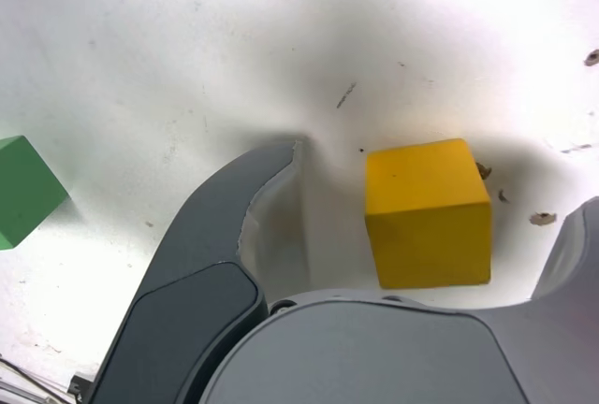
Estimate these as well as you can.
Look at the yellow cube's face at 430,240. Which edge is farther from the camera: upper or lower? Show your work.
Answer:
Normal (right, down, forward): x=-0.13, y=0.56, z=-0.81
Result: Lower.
